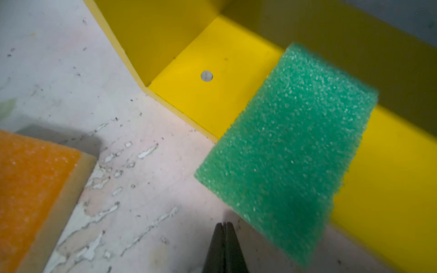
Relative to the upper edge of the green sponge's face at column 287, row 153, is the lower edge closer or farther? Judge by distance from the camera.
Closer.
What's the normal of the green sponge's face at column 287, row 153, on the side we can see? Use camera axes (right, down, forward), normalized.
[0.03, -0.36, -0.93]
